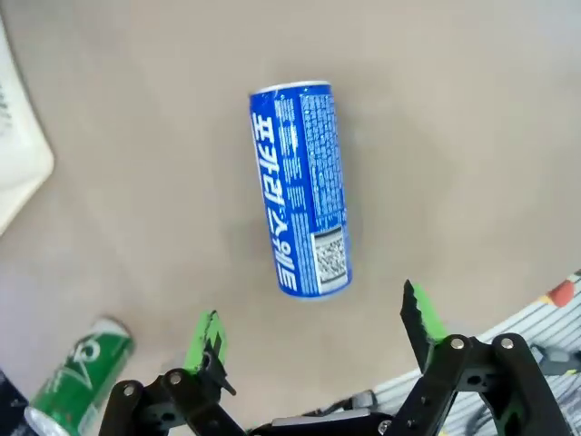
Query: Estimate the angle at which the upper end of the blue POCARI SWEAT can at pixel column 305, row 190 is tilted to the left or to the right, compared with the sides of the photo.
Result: 5 deg left.
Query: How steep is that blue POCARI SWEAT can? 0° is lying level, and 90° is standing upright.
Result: 1 deg.
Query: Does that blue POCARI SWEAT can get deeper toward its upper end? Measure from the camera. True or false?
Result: False.
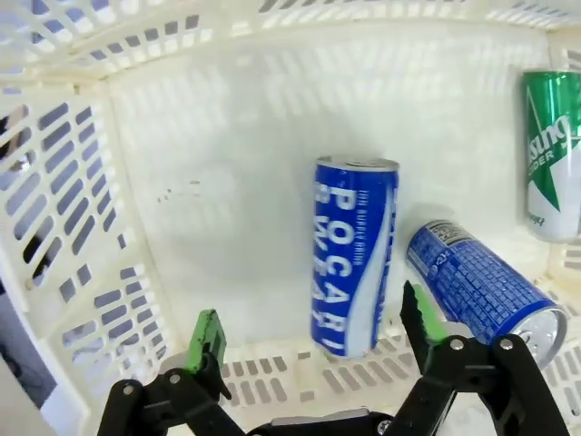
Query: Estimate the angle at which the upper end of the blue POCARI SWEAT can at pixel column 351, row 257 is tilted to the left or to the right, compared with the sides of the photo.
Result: 5 deg right.
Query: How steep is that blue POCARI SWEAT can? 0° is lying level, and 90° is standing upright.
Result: 1 deg.
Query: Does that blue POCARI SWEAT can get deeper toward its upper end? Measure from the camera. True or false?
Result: False.
